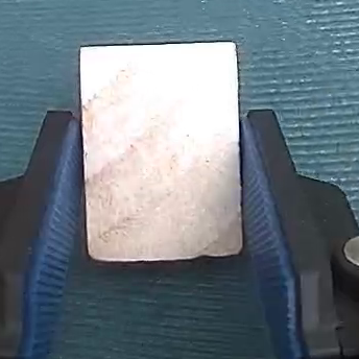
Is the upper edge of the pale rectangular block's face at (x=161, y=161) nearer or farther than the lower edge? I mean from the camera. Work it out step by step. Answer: Normal (right, down, forward): [0.01, 0.25, -0.97]
Result: nearer
